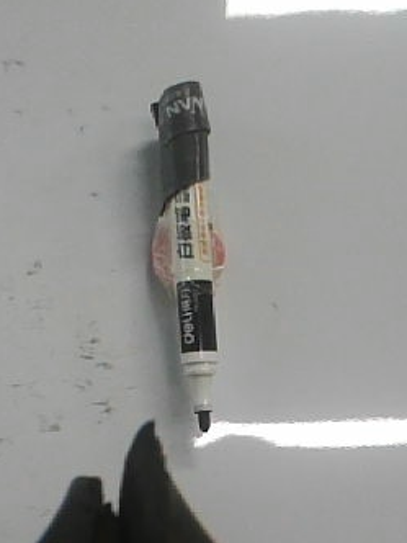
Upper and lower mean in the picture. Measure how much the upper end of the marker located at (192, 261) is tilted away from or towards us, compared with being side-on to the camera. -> 8° away from us.
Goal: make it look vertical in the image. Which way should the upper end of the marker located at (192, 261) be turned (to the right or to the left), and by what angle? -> Turn it 4° to the right.
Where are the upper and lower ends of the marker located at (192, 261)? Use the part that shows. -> (179, 82) and (204, 431)
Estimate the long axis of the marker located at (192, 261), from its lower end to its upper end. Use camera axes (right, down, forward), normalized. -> (-0.08, -0.99, 0.12)
